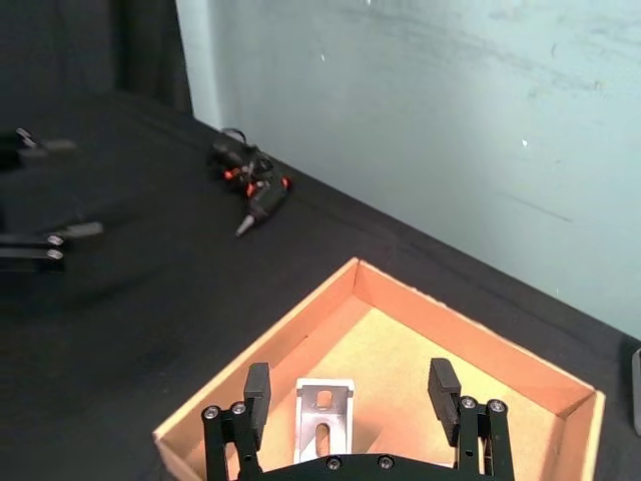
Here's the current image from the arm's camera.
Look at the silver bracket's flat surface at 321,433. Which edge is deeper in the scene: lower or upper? The upper edge
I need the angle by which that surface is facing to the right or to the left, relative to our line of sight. To the right by 7 degrees
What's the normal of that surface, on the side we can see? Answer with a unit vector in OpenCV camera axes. x=0.11, y=-0.77, z=-0.63
